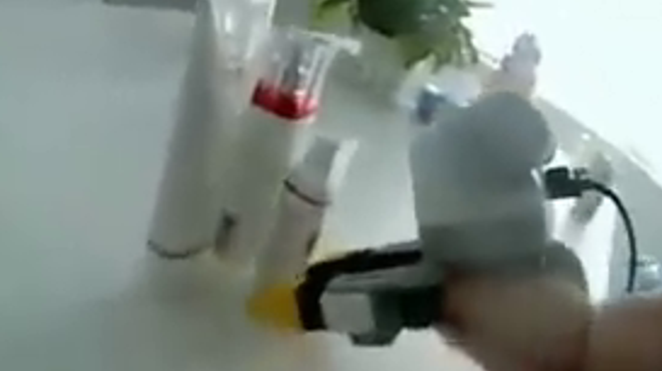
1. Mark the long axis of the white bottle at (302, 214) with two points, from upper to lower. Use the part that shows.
(334, 132) and (268, 295)
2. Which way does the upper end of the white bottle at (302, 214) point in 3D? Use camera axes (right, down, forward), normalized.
[0.38, -0.89, -0.26]
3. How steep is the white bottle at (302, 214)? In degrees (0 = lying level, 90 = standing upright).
83°.
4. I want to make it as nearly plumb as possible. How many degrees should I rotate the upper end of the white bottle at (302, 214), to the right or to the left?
0°.
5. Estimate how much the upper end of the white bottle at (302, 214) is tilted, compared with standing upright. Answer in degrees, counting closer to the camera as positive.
-7
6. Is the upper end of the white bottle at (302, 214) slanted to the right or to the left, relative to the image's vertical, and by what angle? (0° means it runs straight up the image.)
22° to the right.
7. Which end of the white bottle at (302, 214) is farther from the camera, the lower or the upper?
The lower end.
